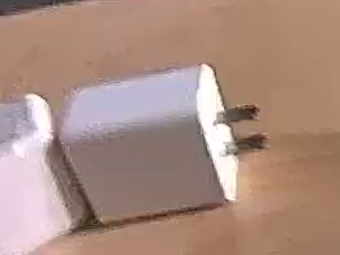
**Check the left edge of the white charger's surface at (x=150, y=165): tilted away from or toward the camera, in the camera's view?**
away

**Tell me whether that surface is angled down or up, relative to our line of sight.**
down

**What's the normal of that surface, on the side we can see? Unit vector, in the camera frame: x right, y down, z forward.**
[-0.16, 0.60, -0.79]

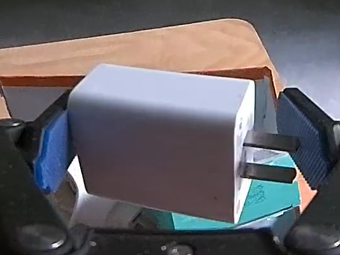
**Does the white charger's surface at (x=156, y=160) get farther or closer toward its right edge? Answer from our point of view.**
closer

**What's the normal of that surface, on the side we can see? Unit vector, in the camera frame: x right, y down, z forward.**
[-0.30, 0.59, -0.75]

